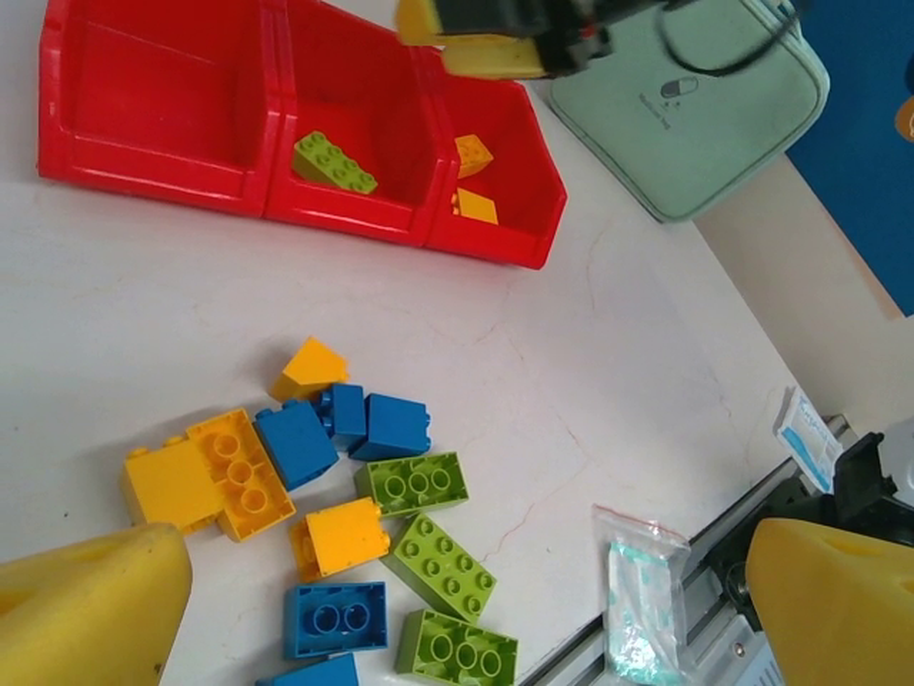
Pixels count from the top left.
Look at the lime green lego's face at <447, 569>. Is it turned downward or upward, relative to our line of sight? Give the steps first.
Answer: Normal (right, down, forward): [0.50, -0.47, -0.72]
Result: Up
